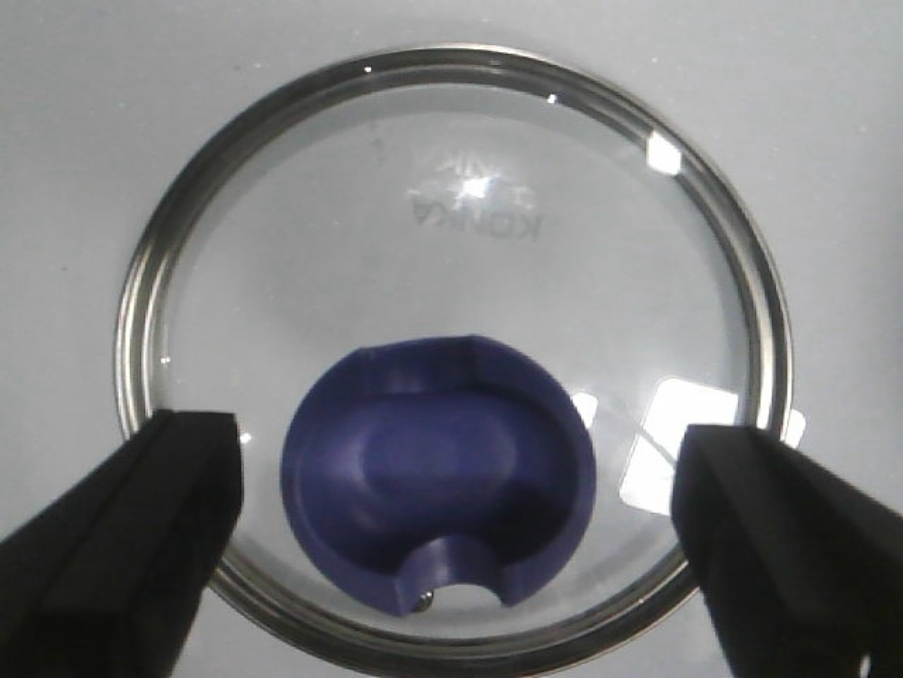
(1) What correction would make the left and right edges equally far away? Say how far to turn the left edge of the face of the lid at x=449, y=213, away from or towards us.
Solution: Turn it towards us by 3 degrees.
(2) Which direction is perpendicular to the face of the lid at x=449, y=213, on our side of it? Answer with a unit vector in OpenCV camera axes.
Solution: [-0.05, 0.25, -0.97]
